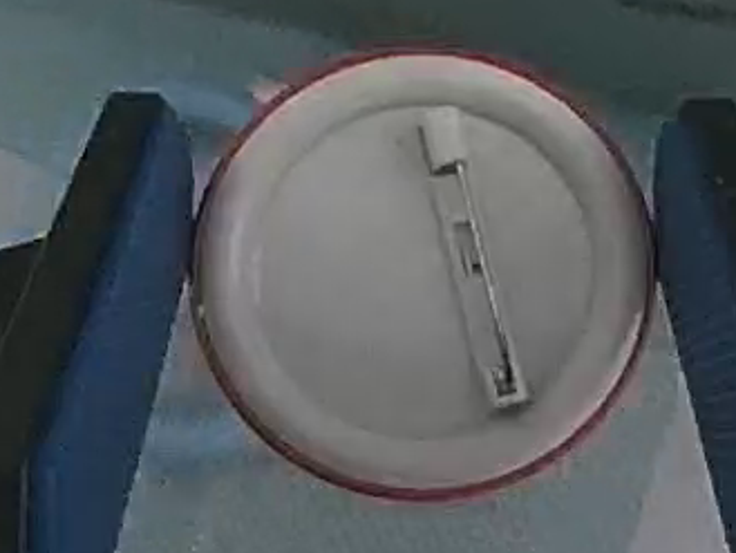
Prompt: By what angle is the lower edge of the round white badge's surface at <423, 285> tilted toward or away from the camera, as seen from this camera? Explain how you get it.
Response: Normal (right, down, forward): (-0.02, -0.09, -1.00)
Result: Toward by 5°.

